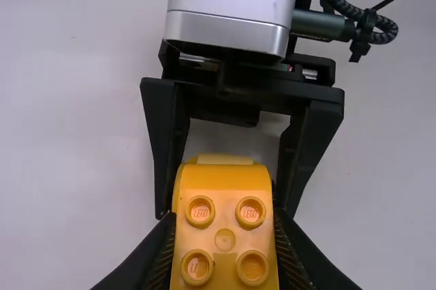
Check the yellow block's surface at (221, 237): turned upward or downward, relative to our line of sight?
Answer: up
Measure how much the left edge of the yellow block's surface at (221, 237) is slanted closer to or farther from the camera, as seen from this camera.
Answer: 1° closer
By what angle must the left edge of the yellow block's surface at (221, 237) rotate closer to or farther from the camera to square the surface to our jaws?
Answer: turn it 1° farther from the camera
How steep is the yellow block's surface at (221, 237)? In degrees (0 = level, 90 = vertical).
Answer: 6°
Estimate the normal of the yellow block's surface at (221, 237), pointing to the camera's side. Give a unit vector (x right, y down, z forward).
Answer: [0.00, -0.45, -0.89]
